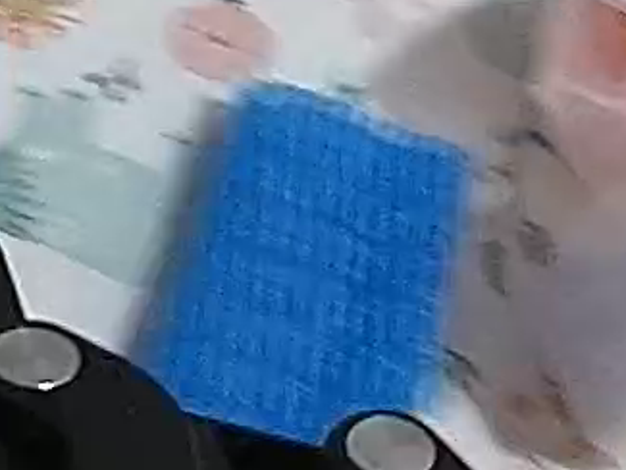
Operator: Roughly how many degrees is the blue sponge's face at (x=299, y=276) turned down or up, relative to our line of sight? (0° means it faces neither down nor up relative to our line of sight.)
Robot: 21 degrees up.
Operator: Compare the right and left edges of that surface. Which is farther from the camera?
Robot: Right.
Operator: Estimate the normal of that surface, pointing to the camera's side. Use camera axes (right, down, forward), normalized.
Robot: x=0.20, y=-0.38, z=-0.90
